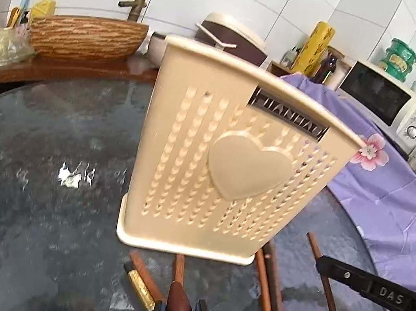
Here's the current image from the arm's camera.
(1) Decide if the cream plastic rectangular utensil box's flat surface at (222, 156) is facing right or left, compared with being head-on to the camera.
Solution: Right
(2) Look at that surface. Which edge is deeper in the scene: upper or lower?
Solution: The lower edge
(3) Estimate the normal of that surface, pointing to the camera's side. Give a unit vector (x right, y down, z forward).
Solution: [0.10, 0.56, -0.82]
